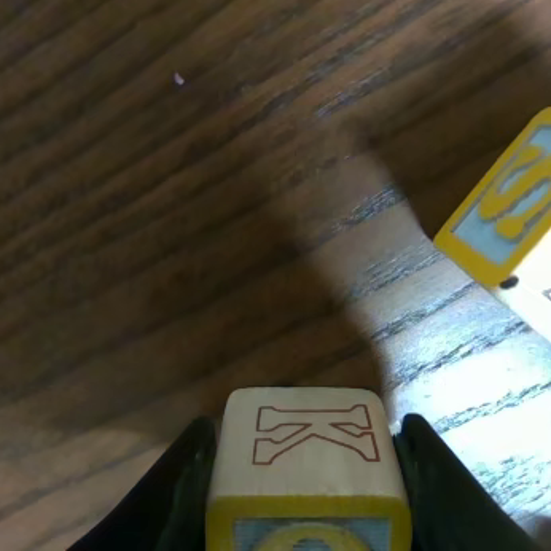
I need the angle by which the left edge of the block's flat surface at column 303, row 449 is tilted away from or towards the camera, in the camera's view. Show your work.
Normal (right, down, forward): x=0.01, y=-0.95, z=-0.32
Result: 2 deg towards
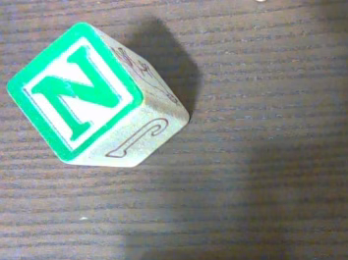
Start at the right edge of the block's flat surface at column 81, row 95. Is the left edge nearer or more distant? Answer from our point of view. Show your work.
Normal (right, down, forward): x=-0.43, y=-0.13, z=-0.89
Result: More distant
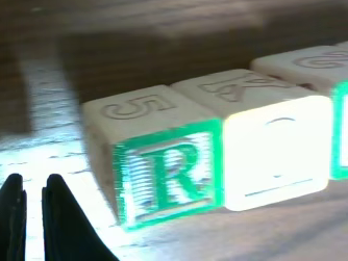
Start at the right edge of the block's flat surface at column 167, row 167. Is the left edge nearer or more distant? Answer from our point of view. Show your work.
Normal (right, down, forward): x=0.48, y=0.36, z=-0.80
Result: Nearer
